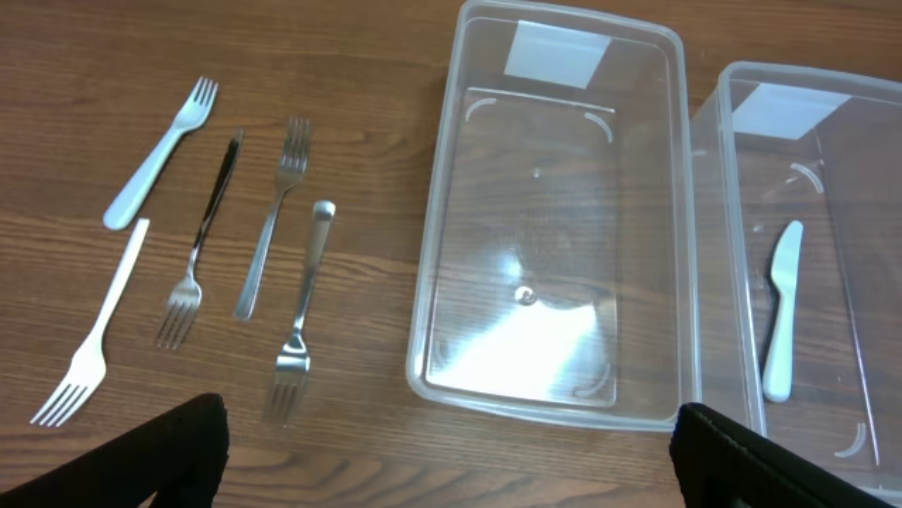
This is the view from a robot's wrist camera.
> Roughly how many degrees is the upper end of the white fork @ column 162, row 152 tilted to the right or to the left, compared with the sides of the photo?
36 deg right
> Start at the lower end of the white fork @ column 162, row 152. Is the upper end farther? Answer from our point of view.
yes
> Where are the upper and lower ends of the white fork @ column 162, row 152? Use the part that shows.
column 214, row 82 and column 108, row 227
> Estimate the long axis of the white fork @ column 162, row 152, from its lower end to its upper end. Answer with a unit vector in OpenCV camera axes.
[0.36, -0.87, 0.35]
